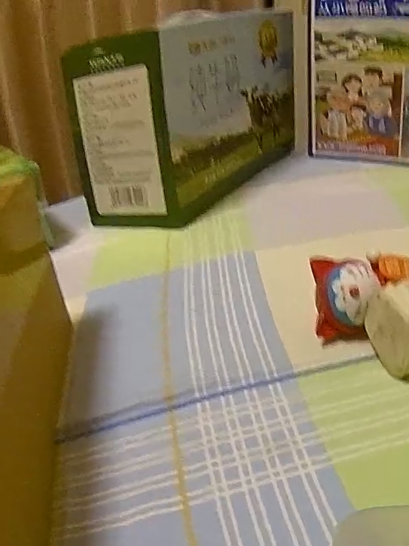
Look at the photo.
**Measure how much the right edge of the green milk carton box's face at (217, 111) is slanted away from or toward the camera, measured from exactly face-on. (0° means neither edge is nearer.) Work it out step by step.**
Normal (right, down, forward): (0.84, 0.10, -0.53)
Result: Away from the camera by 58°.

